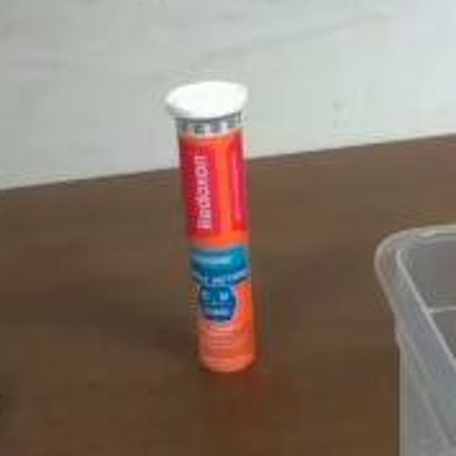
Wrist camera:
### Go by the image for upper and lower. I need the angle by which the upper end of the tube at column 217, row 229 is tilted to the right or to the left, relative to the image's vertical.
Left by 5 degrees.

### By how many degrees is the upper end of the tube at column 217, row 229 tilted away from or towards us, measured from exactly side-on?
Towards by 32 degrees.

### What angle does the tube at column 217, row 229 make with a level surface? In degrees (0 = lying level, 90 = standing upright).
87 degrees.

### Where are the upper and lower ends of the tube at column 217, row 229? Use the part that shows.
column 203, row 82 and column 231, row 373

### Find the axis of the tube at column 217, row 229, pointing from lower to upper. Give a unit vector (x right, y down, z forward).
x=-0.07, y=-0.85, z=-0.51

